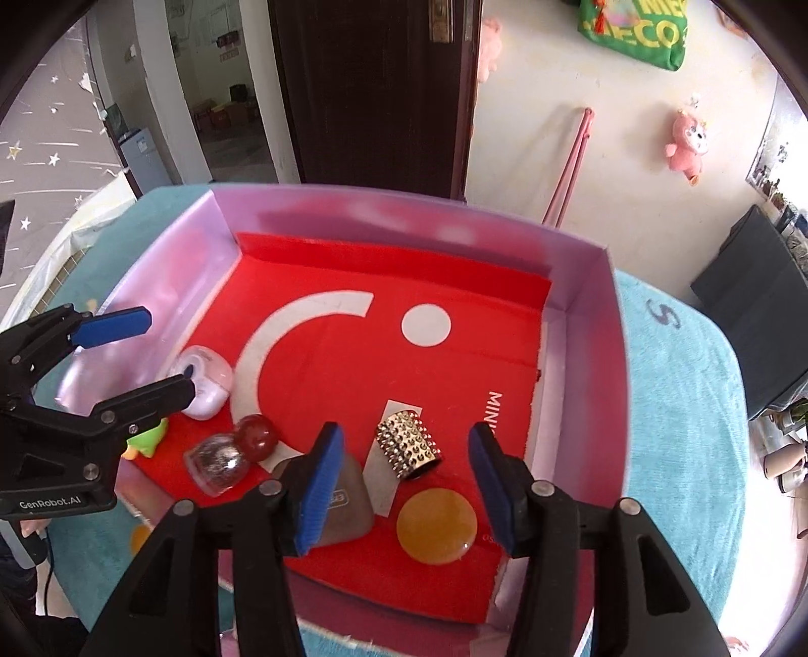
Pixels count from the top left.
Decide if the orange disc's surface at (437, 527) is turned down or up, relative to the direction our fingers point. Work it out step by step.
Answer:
Normal (right, down, forward): [-0.04, -0.56, -0.83]
Fingers: [0.00, -0.19, 0.98]
Result: up
